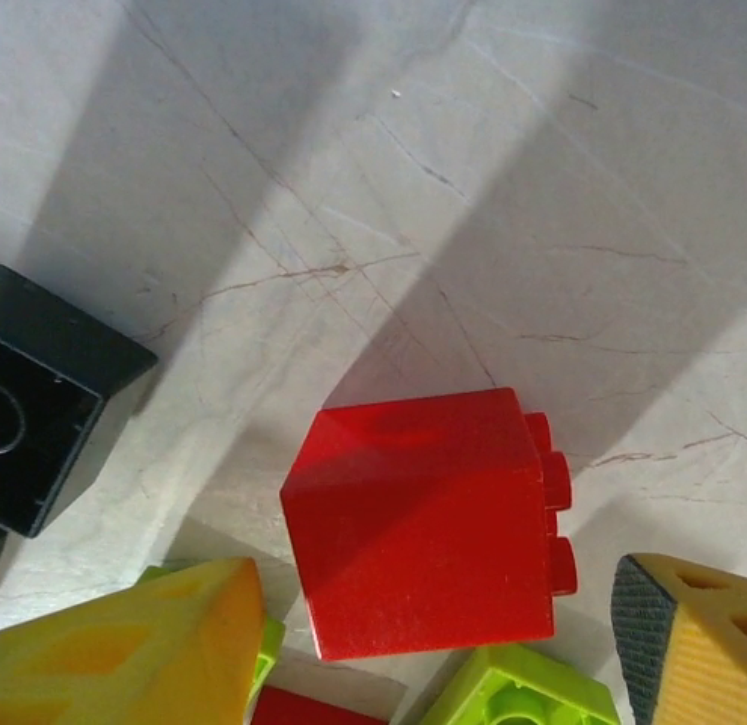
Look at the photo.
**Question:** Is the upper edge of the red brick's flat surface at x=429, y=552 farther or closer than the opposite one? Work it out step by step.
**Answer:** Normal (right, down, forward): x=-0.11, y=0.28, z=-0.95
Result: closer

